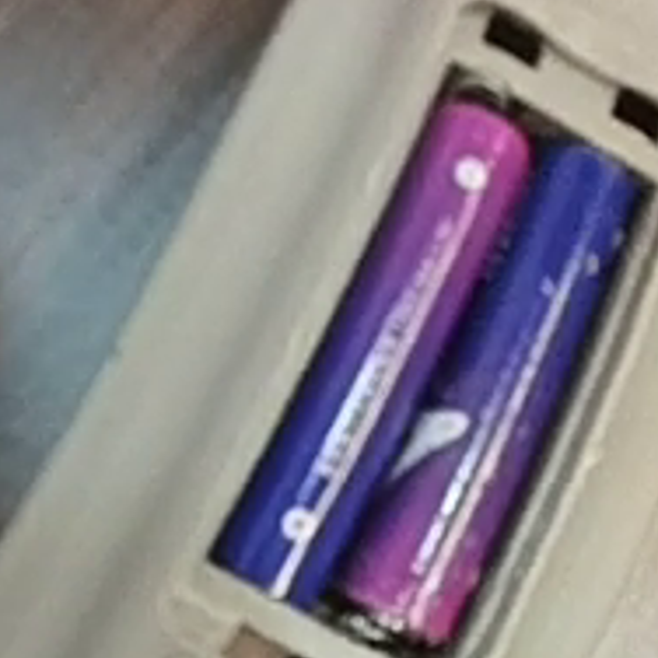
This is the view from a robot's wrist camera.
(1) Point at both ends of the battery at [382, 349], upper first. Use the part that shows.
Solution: [501, 109] and [251, 583]
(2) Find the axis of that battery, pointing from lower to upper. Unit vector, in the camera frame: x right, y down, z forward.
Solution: x=0.47, y=-0.86, z=0.21
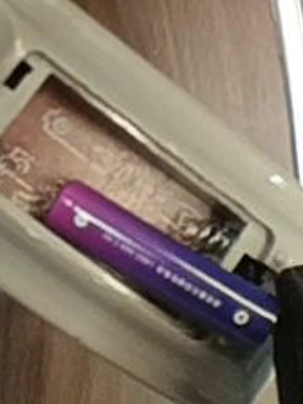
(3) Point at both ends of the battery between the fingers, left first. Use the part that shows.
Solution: [55, 198] and [272, 330]
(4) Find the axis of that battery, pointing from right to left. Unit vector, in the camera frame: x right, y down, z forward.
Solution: x=-0.83, y=-0.54, z=-0.15
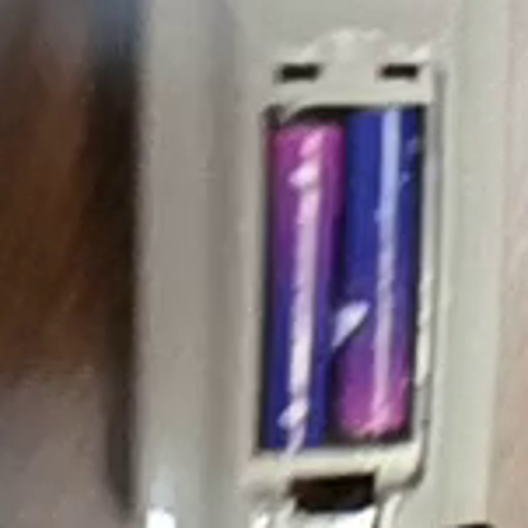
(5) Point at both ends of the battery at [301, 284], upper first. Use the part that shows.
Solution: [307, 117] and [291, 450]
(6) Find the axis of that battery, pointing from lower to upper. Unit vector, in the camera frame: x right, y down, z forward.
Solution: x=0.03, y=-0.98, z=-0.22
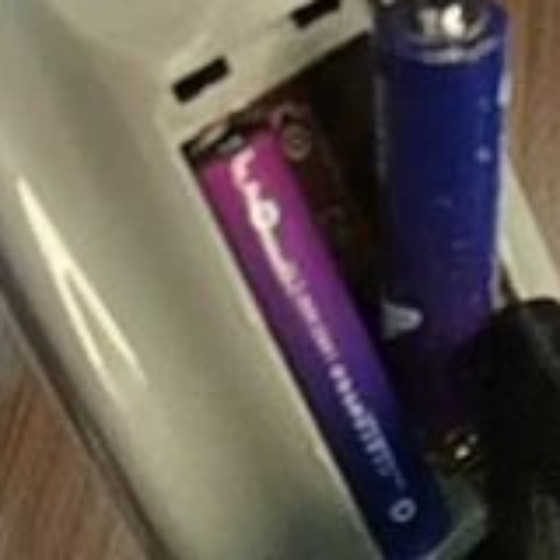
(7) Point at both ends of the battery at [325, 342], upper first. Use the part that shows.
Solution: [224, 128] and [427, 557]
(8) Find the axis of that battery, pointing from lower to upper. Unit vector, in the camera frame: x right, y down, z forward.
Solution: x=-0.40, y=-0.85, z=-0.35
